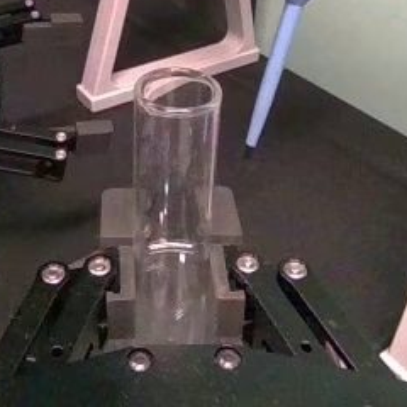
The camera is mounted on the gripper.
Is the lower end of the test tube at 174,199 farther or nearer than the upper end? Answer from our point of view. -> Farther
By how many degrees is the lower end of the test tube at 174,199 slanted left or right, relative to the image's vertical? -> 1 deg right
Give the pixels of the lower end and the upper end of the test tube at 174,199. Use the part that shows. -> 176,344 and 172,68
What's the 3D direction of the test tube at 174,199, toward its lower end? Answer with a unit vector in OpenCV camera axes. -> [-0.01, 0.88, 0.48]
